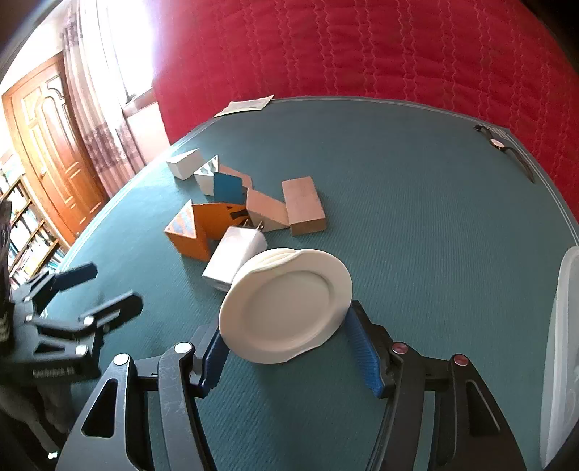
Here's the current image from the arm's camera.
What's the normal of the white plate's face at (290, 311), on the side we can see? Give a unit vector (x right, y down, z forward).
[0.35, 0.24, -0.90]
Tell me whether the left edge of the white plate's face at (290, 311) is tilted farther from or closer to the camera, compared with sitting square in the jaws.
closer to the camera
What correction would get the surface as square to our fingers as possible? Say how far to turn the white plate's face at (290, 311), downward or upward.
turn it 3° upward
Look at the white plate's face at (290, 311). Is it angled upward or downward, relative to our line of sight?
downward
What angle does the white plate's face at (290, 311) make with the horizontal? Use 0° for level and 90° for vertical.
65°
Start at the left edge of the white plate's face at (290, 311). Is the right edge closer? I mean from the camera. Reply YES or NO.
NO
